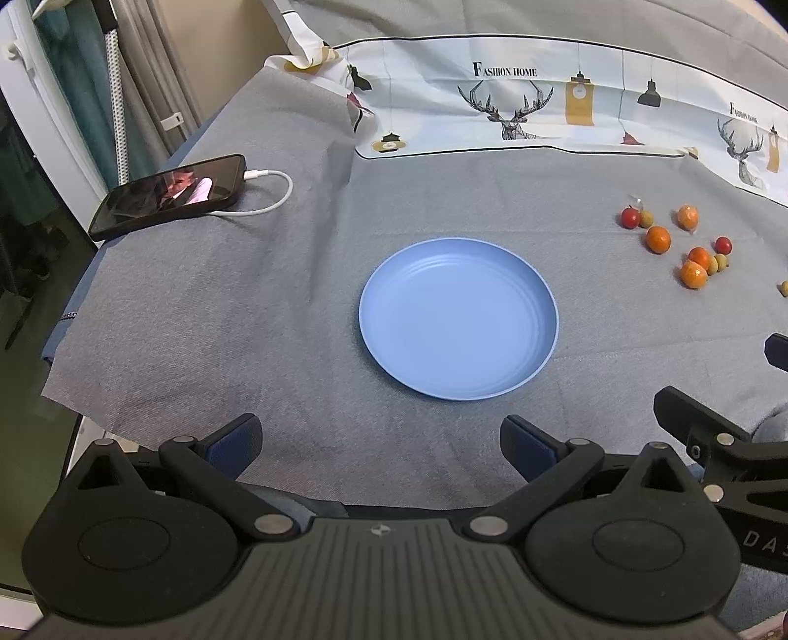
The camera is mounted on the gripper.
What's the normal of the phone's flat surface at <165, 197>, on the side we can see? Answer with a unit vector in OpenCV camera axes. (0.05, -0.55, -0.84)
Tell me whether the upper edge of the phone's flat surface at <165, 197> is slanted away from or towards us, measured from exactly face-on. away
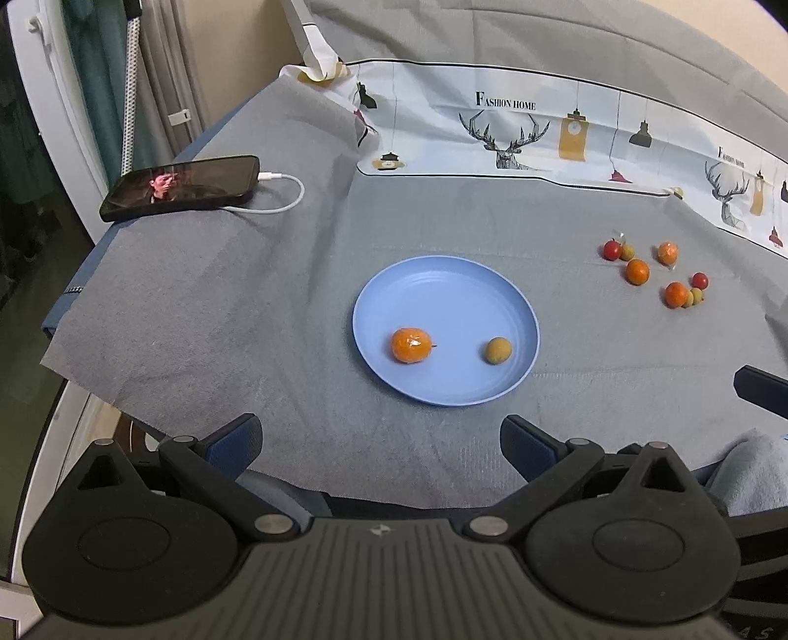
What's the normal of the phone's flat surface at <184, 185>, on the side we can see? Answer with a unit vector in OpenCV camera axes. (0.15, -0.58, -0.80)
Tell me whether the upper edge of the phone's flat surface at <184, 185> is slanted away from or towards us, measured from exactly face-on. away
